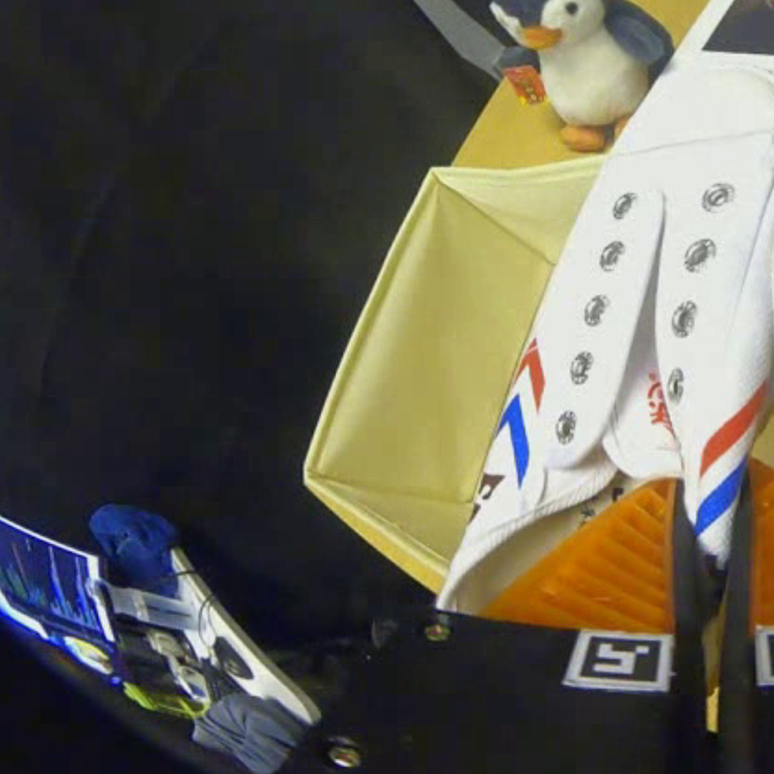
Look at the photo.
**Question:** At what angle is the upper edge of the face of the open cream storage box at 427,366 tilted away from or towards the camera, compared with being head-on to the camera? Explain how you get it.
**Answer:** Normal (right, down, forward): x=0.49, y=0.22, z=-0.85
Result: 13° towards

